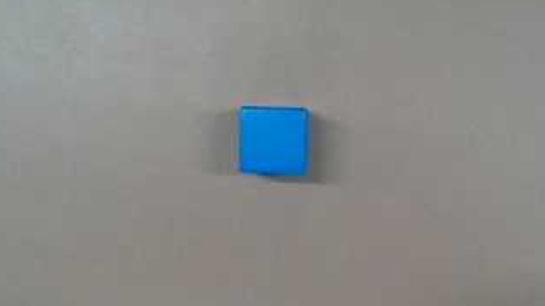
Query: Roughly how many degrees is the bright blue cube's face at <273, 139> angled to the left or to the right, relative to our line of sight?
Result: To the left by 3 degrees.
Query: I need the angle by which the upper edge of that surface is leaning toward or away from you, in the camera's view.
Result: Away from me by 1 degree.
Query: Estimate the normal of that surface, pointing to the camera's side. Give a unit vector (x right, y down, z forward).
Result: [-0.05, 0.00, -1.00]
